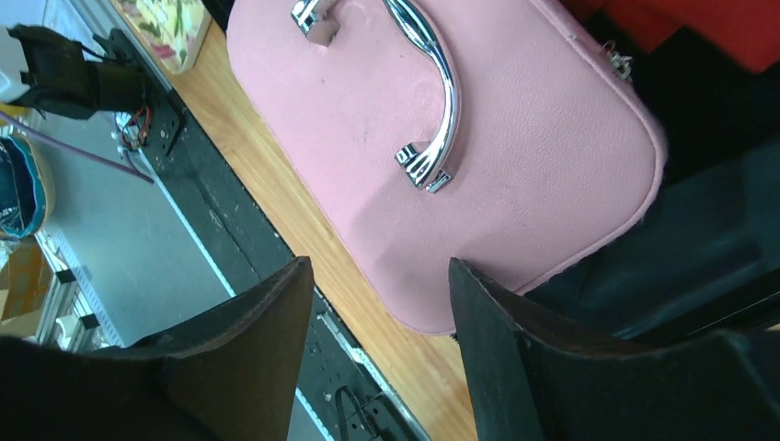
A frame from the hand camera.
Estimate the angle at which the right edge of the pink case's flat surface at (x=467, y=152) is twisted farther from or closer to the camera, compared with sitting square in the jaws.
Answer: Closer to the camera by 34°.
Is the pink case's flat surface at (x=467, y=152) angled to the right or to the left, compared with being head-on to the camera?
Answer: To the left.
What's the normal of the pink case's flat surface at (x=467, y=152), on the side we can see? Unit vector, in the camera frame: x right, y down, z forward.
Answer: (-0.57, 0.20, -0.80)
